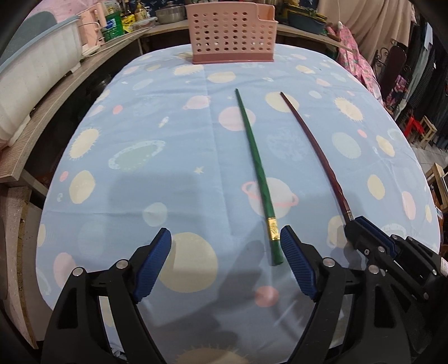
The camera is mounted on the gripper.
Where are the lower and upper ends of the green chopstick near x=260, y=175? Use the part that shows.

x=279, y=264 and x=235, y=88

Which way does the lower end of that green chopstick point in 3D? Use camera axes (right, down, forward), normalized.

x=0.10, y=0.86, z=-0.49

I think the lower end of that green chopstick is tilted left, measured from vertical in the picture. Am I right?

nope

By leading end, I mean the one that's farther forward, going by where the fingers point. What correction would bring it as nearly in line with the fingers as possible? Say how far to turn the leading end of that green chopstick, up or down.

turn it 45° down

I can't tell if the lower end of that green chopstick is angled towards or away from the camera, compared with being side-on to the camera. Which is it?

towards

